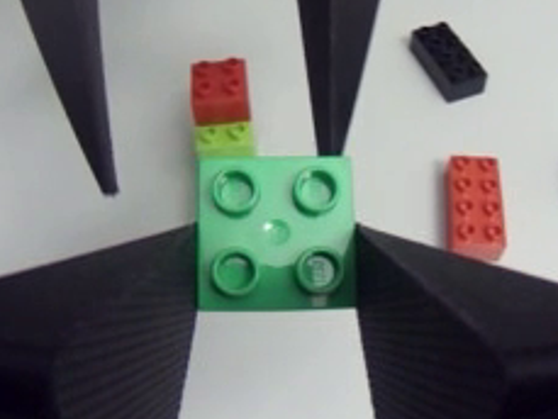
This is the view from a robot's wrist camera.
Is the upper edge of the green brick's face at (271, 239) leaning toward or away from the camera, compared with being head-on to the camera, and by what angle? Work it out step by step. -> Normal (right, down, forward): x=0.00, y=-0.09, z=-1.00
Result: 2° away from the camera
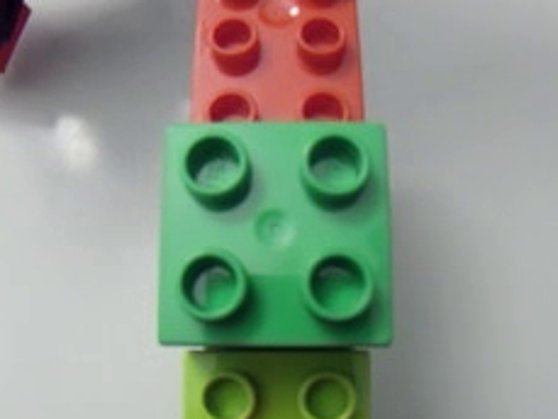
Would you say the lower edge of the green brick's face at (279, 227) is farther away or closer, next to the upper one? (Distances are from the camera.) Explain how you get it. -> Normal (right, down, forward): x=-0.02, y=-0.27, z=-0.96
Result: Closer
